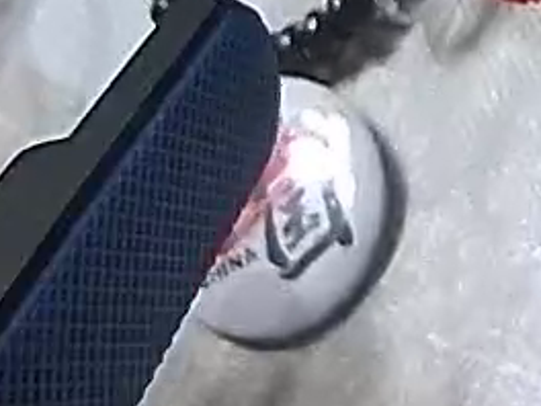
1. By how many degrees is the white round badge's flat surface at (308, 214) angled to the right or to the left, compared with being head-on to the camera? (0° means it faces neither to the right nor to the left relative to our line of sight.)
left by 30°
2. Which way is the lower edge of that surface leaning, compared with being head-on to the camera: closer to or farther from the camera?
closer
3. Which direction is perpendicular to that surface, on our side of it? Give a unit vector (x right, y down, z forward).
(-0.49, -0.35, -0.80)
